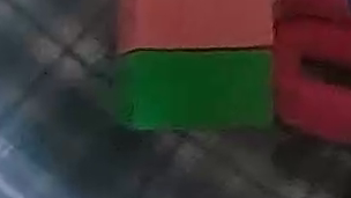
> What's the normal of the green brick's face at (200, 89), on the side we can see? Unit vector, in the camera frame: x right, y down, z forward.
[0.21, 0.05, -0.98]
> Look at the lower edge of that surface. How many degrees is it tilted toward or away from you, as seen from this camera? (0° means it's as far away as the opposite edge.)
2 degrees away from me.
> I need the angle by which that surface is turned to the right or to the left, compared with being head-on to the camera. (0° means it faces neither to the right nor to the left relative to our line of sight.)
14 degrees to the right.
